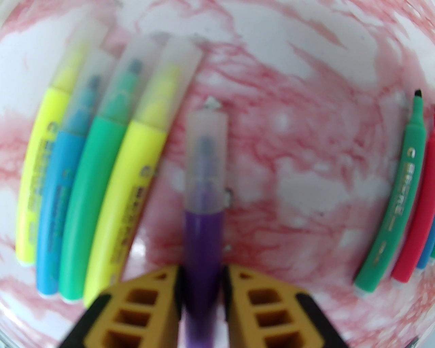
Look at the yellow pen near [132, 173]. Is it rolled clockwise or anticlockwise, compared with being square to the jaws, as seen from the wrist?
clockwise
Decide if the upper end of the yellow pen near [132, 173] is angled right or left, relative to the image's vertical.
right
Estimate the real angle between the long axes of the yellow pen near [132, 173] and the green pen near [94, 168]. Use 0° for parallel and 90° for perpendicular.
1°
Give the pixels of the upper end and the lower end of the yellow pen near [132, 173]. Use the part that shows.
[188, 40] and [96, 309]
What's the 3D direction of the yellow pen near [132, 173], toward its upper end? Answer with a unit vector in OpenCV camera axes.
[0.36, -0.93, -0.04]
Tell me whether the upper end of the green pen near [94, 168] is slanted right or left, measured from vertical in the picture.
right
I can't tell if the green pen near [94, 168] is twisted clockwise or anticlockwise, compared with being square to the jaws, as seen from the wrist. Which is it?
clockwise
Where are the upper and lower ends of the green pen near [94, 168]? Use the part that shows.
[150, 38] and [68, 302]
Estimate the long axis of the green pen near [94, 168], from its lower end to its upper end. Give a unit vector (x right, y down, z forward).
[0.36, -0.93, -0.02]
